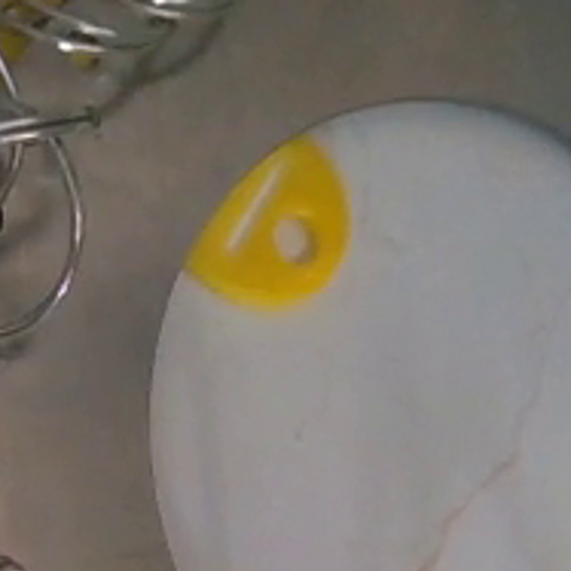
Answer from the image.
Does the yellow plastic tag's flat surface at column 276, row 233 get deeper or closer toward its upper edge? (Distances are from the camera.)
Deeper

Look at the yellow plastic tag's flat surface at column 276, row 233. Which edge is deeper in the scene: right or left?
Right

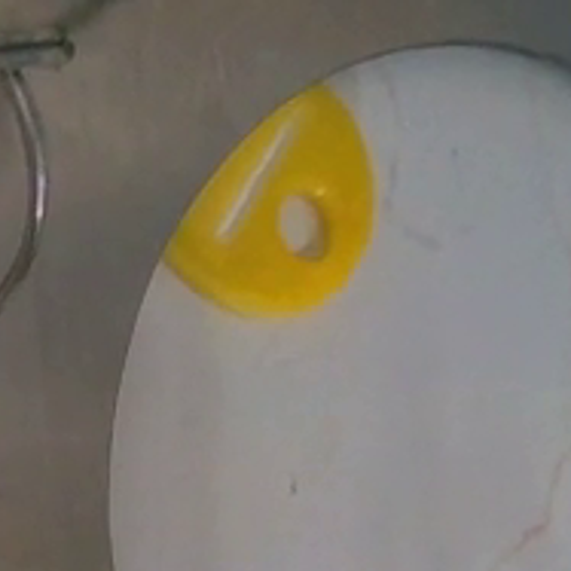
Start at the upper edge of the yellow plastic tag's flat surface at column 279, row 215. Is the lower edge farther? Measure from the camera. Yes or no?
No

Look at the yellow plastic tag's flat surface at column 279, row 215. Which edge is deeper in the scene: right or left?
Right

